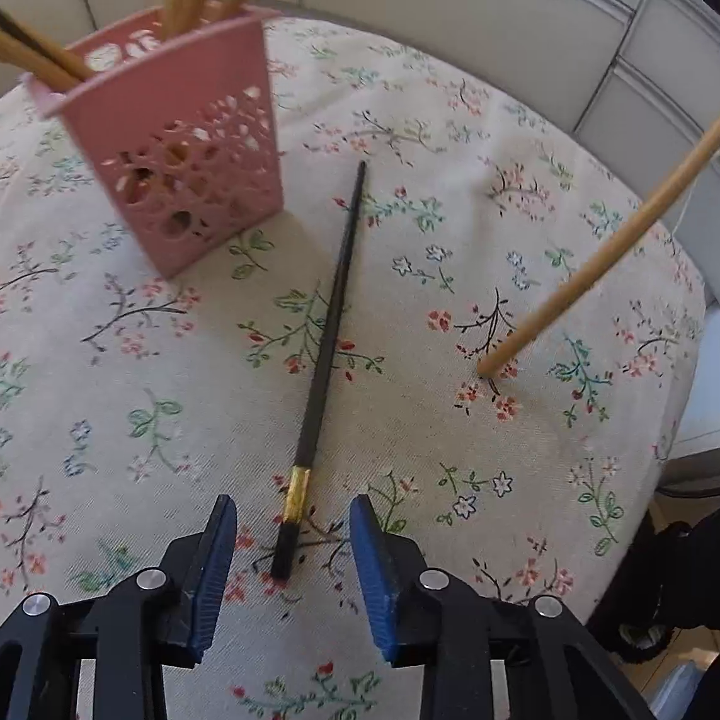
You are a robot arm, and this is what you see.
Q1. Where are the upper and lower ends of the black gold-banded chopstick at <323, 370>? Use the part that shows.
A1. <363, 160> and <278, 580>

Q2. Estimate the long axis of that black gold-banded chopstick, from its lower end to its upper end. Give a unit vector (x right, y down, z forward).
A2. x=0.16, y=-0.91, z=0.39

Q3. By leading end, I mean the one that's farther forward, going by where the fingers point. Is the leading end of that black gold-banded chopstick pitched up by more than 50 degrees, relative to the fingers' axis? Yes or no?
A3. Yes

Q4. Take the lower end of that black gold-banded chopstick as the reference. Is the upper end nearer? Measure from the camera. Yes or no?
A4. No

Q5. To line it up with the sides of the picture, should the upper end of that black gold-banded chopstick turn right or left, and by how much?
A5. Turn it 11 degrees left

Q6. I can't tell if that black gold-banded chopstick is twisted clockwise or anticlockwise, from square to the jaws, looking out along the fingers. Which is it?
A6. Clockwise

